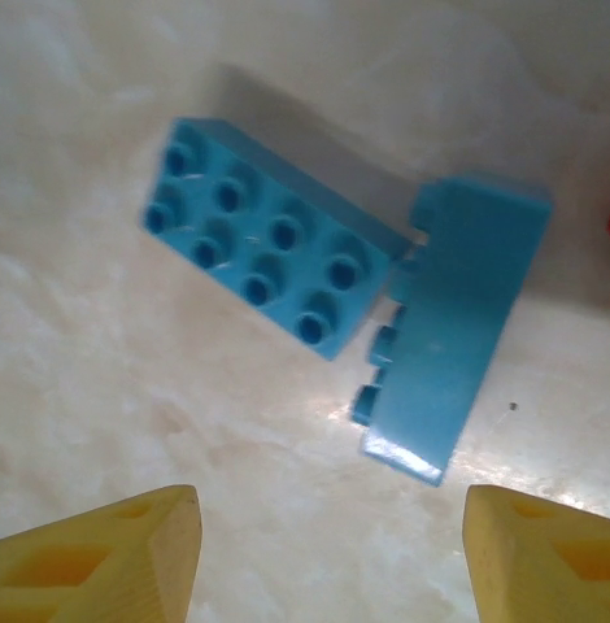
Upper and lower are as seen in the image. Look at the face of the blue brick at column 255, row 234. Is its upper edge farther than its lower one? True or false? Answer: False.
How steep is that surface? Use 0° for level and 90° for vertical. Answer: 1 deg.
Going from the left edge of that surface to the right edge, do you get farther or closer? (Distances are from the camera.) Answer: Closer.
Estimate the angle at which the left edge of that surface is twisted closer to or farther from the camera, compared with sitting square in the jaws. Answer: 22 deg farther.
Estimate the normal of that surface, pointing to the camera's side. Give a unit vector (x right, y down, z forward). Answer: (-0.41, 0.28, -0.87)
